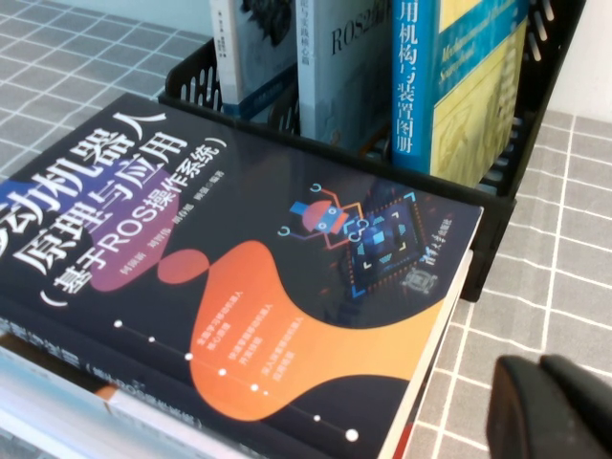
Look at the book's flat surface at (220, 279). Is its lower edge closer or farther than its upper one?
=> closer
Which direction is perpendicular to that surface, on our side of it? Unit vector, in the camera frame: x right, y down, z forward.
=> [-0.01, -0.69, -0.72]
